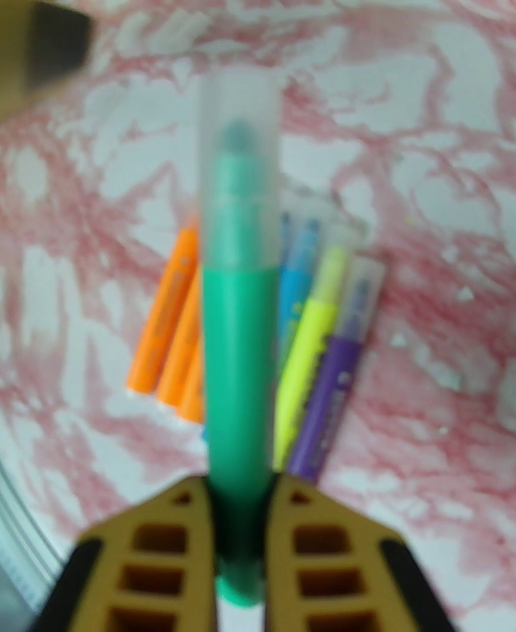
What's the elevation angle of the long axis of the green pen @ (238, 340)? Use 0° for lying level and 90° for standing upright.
17°
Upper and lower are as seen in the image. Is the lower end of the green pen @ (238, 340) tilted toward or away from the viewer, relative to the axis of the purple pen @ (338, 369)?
away from the viewer
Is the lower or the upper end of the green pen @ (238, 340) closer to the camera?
the upper end
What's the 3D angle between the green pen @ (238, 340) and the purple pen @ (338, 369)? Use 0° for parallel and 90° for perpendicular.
20°
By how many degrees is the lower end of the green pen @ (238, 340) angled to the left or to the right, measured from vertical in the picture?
0°
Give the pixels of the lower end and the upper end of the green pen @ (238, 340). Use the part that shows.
(237, 606) and (241, 67)
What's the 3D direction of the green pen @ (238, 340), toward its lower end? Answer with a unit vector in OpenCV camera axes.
[-0.02, 0.97, 0.23]
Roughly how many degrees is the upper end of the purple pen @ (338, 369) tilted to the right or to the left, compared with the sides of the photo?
to the right by 18°
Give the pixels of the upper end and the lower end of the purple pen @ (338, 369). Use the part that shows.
(371, 258) and (299, 478)
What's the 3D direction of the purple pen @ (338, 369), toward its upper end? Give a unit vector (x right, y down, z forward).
[0.29, -0.96, -0.02]
